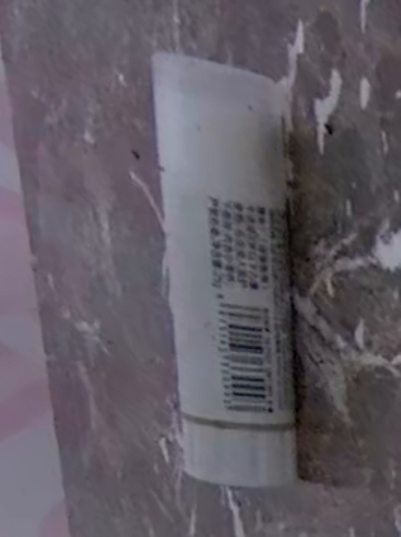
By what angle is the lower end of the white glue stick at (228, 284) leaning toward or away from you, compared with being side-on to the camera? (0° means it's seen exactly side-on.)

Away by 5°.

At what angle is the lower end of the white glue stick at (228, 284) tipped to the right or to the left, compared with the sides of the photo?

Right by 4°.

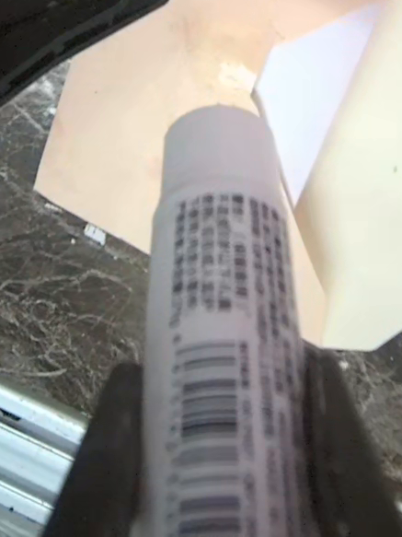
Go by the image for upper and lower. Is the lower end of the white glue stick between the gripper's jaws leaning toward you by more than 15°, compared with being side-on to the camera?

Yes.

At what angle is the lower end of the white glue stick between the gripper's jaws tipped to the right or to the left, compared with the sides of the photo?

0°.

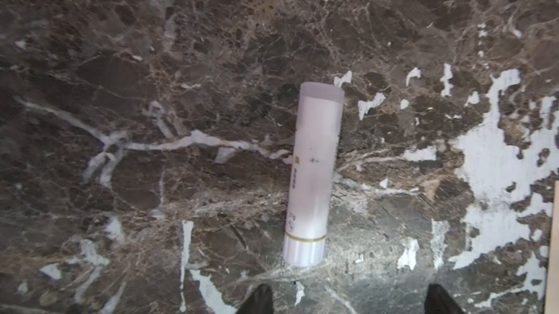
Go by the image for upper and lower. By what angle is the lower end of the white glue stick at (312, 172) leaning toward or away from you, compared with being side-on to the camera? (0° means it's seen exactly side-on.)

Away by 13°.

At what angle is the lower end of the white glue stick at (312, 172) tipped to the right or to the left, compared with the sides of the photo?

Left by 6°.

